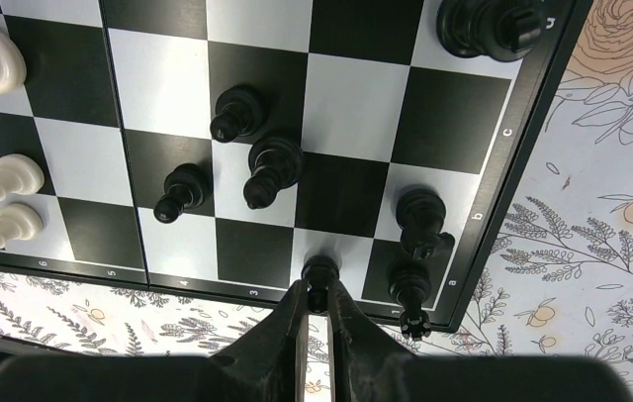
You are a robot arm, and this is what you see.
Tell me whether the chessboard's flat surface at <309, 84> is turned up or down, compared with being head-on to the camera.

down

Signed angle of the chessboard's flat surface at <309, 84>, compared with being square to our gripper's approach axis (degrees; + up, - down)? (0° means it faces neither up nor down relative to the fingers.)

17

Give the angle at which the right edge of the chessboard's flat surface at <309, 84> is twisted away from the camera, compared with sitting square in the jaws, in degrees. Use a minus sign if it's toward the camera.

-5

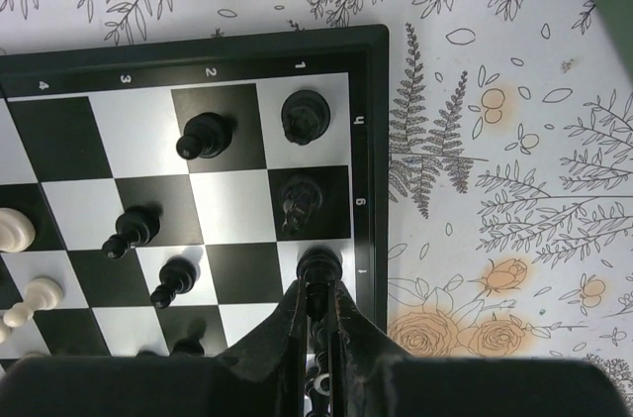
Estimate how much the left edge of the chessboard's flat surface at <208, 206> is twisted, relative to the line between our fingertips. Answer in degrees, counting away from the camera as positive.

3

